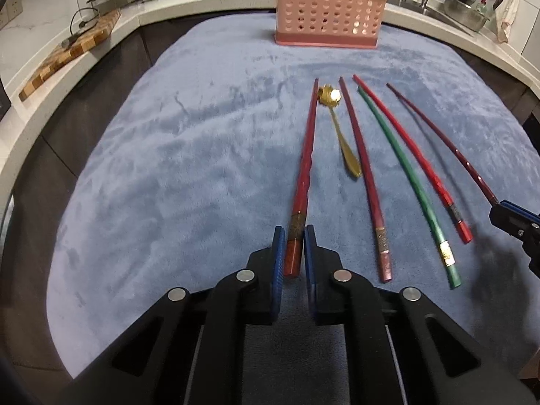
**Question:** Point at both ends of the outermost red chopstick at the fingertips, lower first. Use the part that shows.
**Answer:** (289, 277) and (316, 78)

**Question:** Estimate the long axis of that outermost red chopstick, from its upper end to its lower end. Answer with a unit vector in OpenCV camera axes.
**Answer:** [-0.19, 0.83, -0.52]

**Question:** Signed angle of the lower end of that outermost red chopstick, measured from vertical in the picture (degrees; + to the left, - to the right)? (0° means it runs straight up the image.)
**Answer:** 8

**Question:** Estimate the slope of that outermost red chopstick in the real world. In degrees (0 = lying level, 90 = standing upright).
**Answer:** 6°

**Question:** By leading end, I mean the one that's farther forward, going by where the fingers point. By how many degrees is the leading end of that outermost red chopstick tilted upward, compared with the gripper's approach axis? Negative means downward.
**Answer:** 35

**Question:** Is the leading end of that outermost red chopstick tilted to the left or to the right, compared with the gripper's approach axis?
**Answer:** right

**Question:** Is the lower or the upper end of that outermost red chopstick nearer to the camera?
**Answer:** lower

